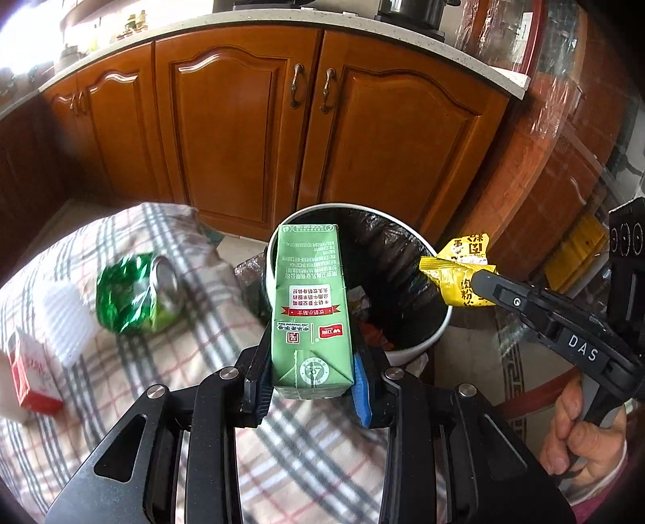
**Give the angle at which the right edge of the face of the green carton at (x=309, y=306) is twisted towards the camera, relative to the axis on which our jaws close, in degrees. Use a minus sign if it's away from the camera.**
-2

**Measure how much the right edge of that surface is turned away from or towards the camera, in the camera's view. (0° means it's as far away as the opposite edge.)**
3° away

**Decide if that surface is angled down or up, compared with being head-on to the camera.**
Up

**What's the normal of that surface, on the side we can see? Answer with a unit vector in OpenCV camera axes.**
x=0.09, y=-0.60, z=-0.80

